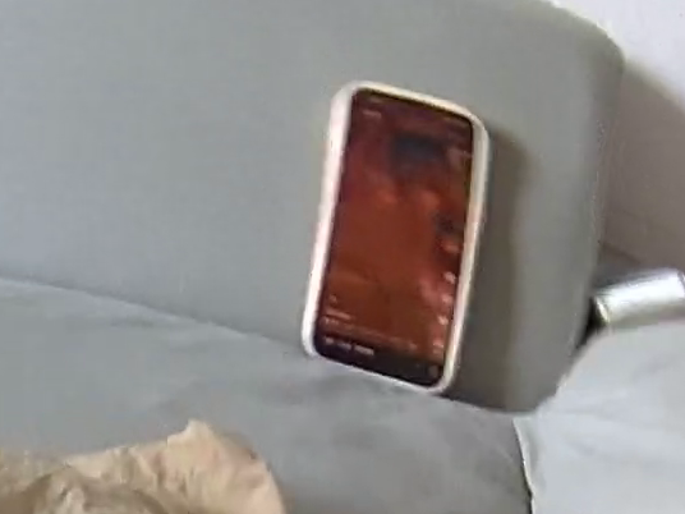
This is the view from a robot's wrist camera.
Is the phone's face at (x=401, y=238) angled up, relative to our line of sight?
Yep.

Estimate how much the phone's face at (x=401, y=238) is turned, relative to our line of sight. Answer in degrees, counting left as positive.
-5

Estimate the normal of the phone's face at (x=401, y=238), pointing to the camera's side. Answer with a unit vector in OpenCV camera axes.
[0.03, -0.16, -0.99]

